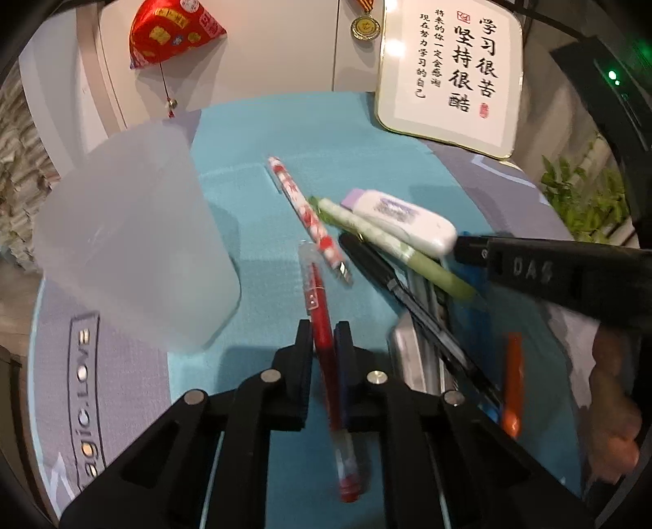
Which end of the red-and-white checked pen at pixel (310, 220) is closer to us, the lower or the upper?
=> lower
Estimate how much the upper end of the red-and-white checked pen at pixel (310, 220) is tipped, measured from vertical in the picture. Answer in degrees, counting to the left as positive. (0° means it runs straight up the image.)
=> 33
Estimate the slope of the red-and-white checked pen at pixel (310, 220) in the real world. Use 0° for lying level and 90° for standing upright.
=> 0 degrees
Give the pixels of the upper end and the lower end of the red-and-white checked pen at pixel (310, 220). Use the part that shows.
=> (269, 157) and (350, 283)
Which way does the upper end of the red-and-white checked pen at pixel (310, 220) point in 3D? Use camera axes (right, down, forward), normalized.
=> x=-0.46, y=-0.76, z=0.45
